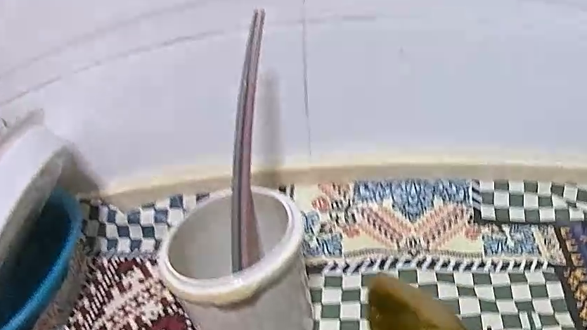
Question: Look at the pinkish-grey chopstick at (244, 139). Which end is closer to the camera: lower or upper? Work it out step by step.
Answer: Ends: upper (259, 10); lower (244, 271)
Axis, lower to upper (right, down, forward): [0.00, -0.99, 0.14]
Result: lower

